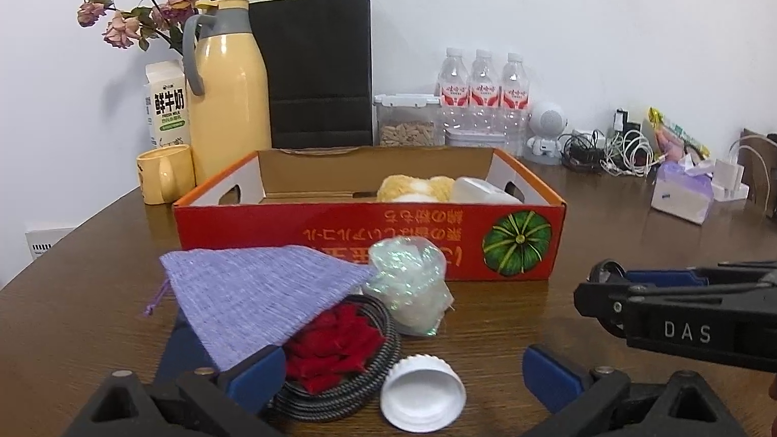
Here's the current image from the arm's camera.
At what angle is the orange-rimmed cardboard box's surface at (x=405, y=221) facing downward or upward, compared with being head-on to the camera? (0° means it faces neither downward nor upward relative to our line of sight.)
down by 24°
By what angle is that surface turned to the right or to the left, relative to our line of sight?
right by 2°
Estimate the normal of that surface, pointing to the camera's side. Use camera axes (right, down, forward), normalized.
[0.00, 0.41, -0.91]
